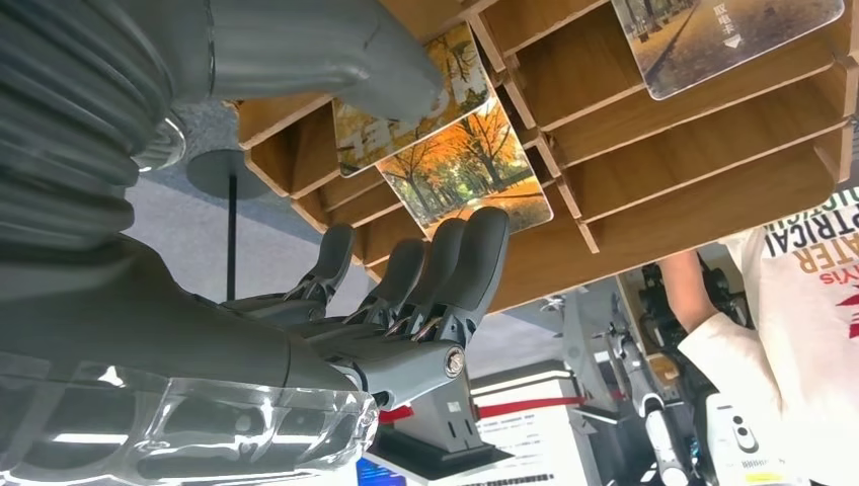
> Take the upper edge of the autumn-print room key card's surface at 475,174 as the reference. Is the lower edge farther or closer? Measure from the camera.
farther
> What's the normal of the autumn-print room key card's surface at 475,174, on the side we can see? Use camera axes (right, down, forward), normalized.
[0.01, 0.60, -0.80]
